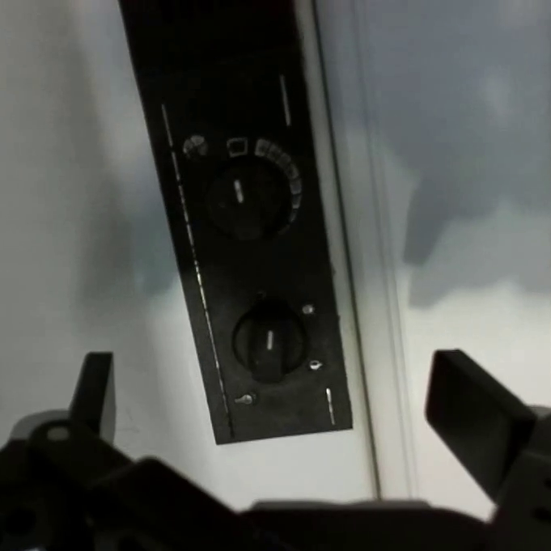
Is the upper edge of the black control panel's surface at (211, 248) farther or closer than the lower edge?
closer
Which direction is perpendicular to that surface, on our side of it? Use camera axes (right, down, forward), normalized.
[0.07, 0.28, -0.96]
